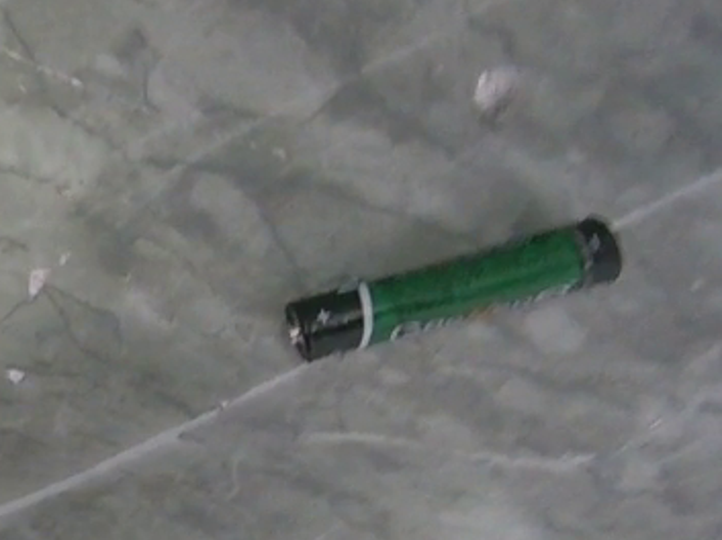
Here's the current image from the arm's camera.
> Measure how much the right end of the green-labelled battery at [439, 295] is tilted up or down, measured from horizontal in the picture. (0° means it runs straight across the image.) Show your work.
Ends: right [617, 243]; left [289, 338]
Result: 16 degrees up
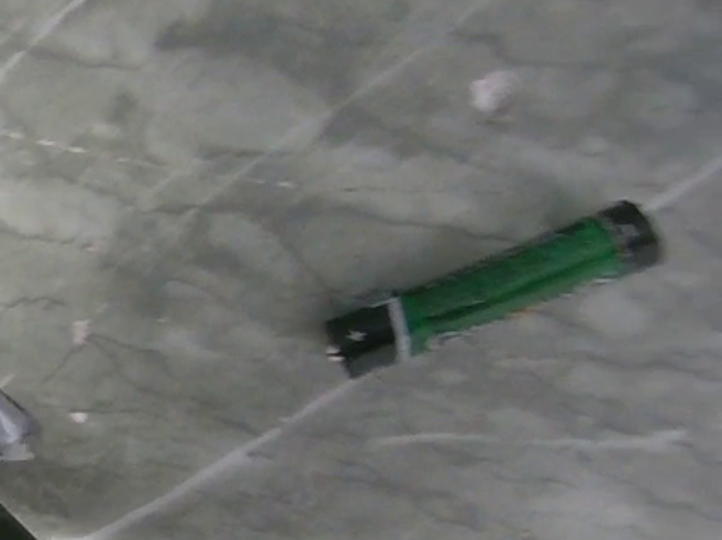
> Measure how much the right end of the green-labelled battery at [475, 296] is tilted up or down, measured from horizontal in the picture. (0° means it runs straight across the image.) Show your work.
Ends: right [651, 223]; left [330, 357]
Result: 23 degrees up
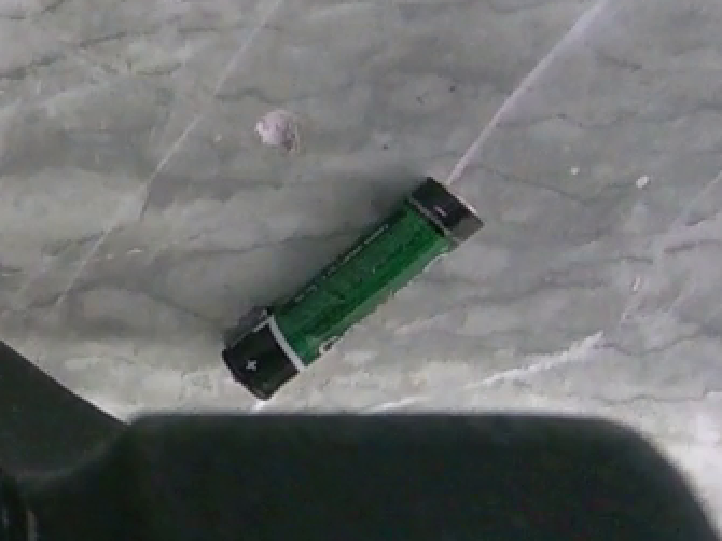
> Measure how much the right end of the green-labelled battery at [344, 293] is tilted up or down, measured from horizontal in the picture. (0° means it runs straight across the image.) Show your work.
Ends: right [462, 202]; left [235, 377]
Result: 38 degrees up
